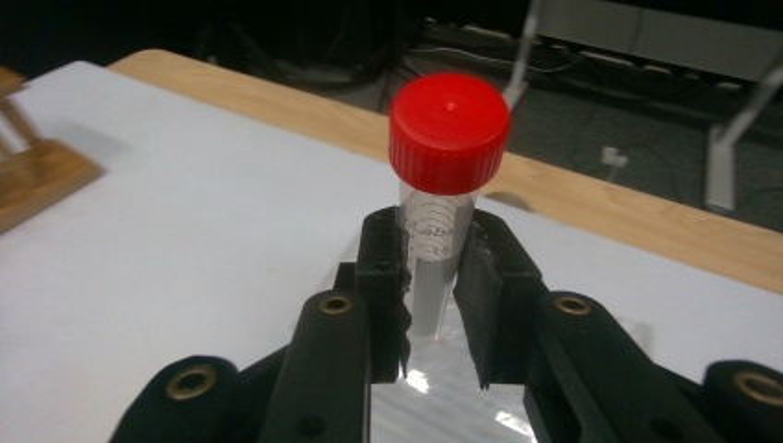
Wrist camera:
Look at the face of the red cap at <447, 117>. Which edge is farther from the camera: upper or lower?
upper

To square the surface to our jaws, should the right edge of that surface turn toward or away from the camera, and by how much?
turn it away from the camera by 2 deg

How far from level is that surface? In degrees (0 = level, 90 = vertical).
11 deg

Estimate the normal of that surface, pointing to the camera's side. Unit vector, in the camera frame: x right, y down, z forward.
x=-0.03, y=-0.52, z=-0.86

